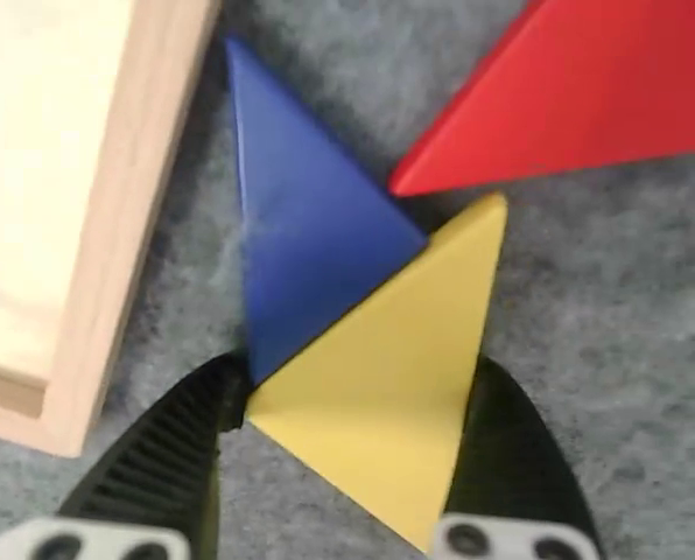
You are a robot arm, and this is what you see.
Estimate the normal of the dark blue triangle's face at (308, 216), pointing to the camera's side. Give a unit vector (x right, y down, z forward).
x=-0.01, y=0.49, z=-0.87
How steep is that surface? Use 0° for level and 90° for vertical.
1 deg
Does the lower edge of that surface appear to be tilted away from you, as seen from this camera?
yep
